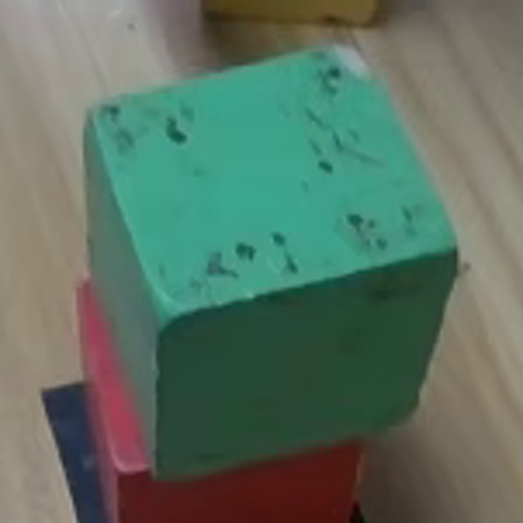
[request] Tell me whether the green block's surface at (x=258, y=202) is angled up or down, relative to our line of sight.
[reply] Up.
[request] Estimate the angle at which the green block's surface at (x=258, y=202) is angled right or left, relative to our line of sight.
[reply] 3 deg right.
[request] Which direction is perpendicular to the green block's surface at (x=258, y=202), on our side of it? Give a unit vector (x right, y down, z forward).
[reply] x=0.05, y=-0.66, z=-0.75
